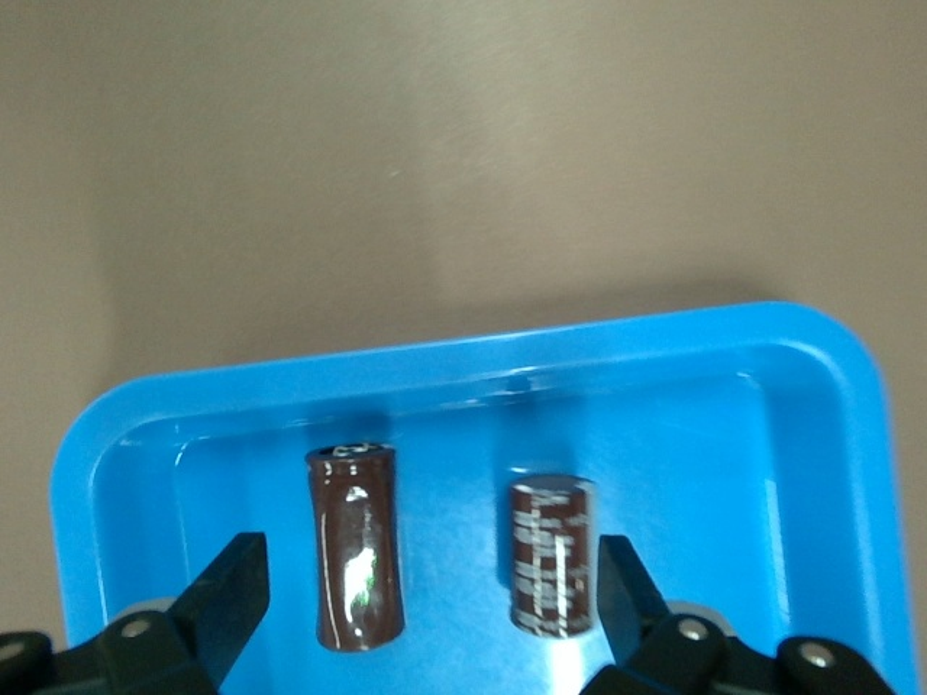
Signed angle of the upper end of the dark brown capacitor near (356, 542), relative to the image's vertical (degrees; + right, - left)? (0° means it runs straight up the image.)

-2

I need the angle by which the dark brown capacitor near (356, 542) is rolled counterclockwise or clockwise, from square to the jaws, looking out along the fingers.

1° counterclockwise

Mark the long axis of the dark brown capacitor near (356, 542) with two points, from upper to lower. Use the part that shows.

(352, 444) and (361, 650)

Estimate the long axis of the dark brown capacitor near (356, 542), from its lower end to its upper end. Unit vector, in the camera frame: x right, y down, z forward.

(-0.04, -1.00, 0.04)

